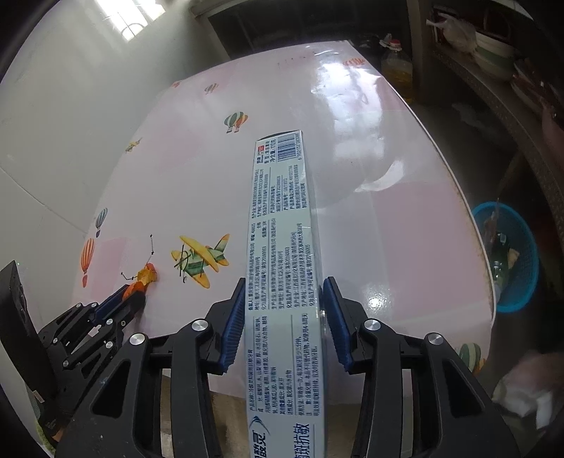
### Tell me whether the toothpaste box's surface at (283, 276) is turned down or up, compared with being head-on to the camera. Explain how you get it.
Normal (right, down, forward): x=-0.27, y=-0.48, z=-0.83
Result: up

